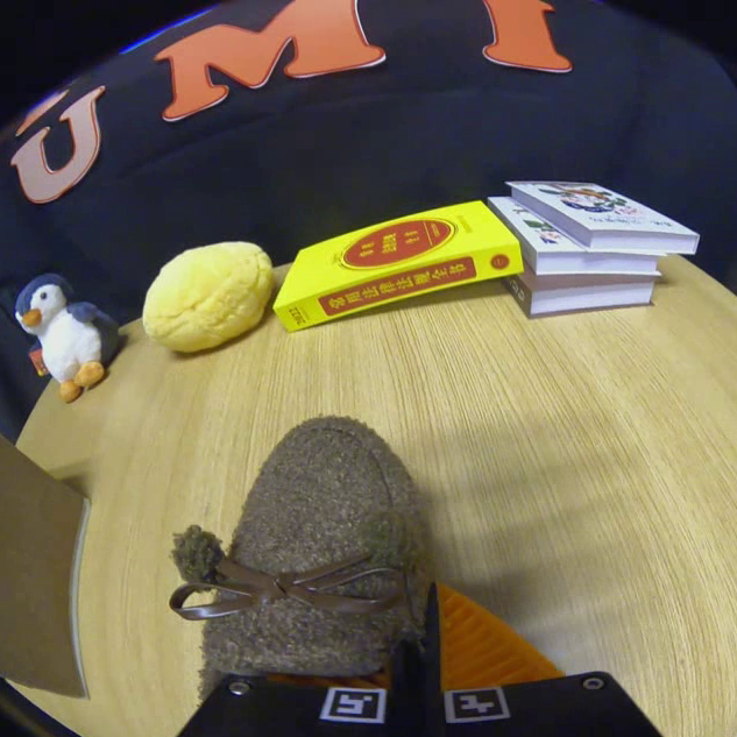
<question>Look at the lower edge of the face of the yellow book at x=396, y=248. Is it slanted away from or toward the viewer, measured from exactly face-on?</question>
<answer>toward</answer>
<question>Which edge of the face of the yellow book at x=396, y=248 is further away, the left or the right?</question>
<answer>left</answer>
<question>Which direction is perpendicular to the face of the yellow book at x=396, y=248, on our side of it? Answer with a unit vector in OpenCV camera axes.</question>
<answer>(-0.36, -0.67, -0.65)</answer>
